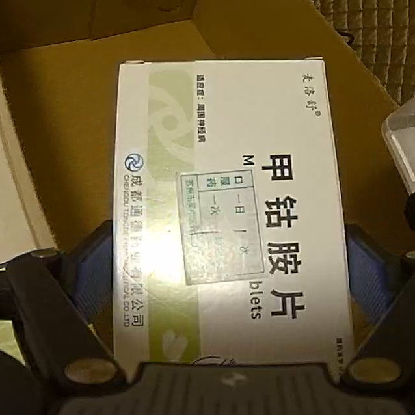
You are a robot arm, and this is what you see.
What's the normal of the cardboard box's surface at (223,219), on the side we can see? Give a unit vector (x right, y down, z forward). [0.01, -0.22, -0.98]
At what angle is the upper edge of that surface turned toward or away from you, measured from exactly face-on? 11 degrees away from me
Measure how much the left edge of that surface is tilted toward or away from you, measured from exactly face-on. 2 degrees toward me
